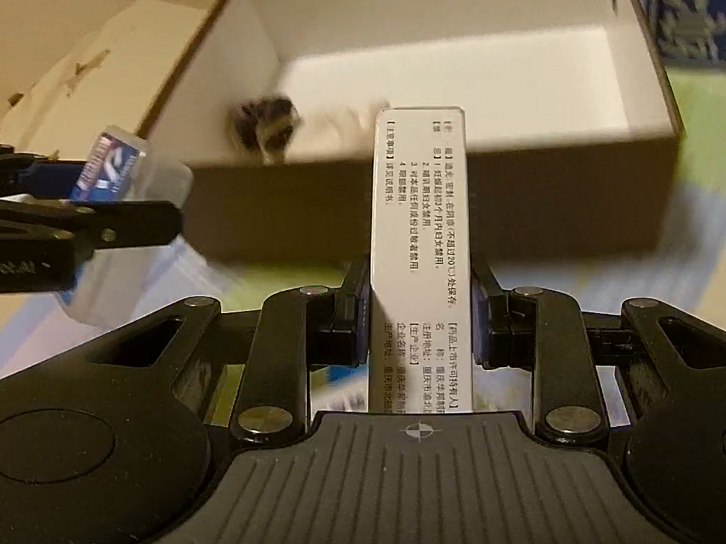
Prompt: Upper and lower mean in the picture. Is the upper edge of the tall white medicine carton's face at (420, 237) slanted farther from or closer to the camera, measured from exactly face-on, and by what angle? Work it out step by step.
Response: Normal (right, down, forward): (-0.10, -0.20, -0.98)
Result: Farther by 15 deg.

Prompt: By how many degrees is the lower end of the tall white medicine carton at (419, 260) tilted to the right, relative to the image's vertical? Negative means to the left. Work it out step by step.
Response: Ends: lower (418, 413); upper (420, 106)
Result: 0

